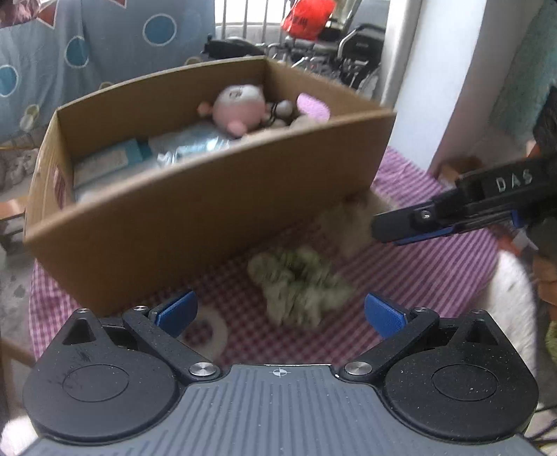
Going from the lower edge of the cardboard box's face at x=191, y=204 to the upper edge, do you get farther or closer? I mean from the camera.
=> closer
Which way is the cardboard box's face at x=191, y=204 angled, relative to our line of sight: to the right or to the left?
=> right
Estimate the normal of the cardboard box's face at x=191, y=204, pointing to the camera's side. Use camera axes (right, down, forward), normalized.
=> [0.58, 0.66, -0.49]
